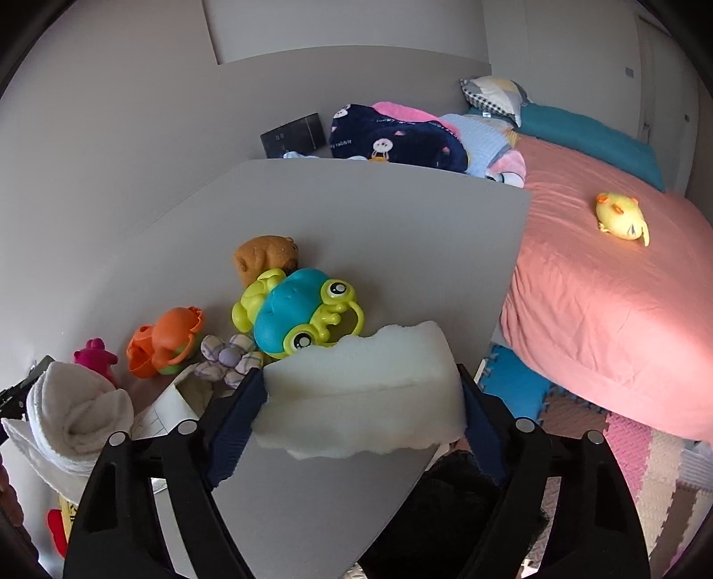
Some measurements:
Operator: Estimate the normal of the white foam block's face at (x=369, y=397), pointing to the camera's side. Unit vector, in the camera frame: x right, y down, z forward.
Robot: (-0.11, -0.48, -0.87)
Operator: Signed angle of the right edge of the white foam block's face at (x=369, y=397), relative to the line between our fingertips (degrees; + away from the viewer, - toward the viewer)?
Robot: -7
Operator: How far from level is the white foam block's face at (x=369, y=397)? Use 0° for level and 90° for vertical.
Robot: 15 deg.
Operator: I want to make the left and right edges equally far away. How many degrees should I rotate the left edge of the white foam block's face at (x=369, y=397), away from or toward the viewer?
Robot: Turn it toward the viewer by 4 deg.
